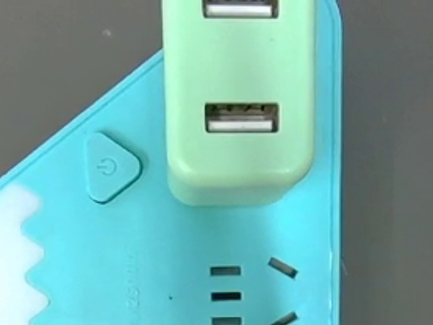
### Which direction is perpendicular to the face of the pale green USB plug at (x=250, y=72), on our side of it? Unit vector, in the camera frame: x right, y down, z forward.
x=-0.01, y=-0.03, z=-1.00

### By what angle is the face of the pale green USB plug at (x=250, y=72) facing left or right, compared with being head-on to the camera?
3° right.

